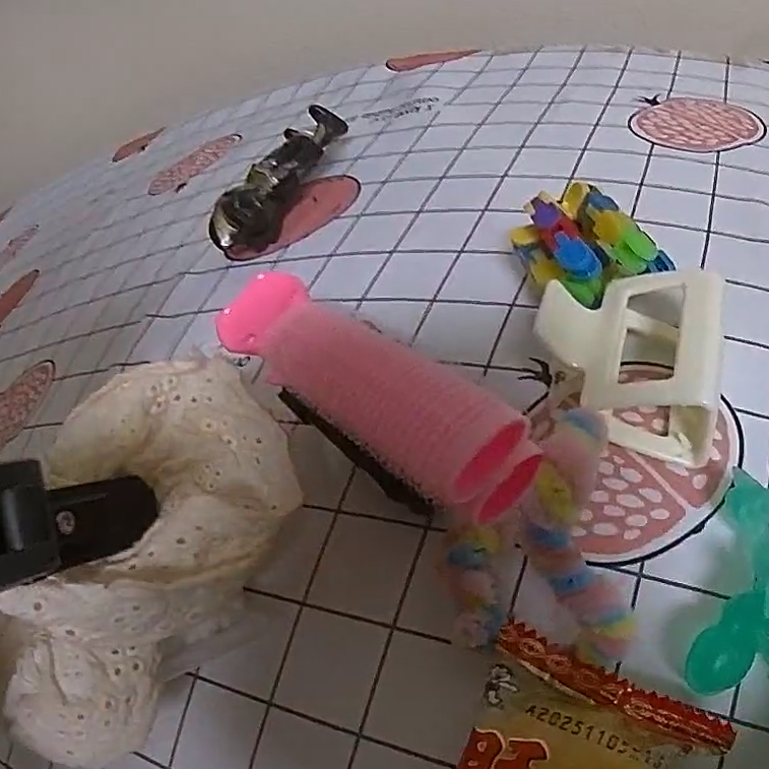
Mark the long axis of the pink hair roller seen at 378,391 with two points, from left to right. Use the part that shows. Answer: 230,297 and 522,495
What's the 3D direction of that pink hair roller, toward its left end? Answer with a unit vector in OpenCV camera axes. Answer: (-0.54, -0.38, 0.75)
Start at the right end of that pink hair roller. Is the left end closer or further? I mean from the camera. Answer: further
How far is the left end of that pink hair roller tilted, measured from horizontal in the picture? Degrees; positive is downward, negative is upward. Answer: -34
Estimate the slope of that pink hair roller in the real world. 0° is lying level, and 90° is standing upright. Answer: 5°
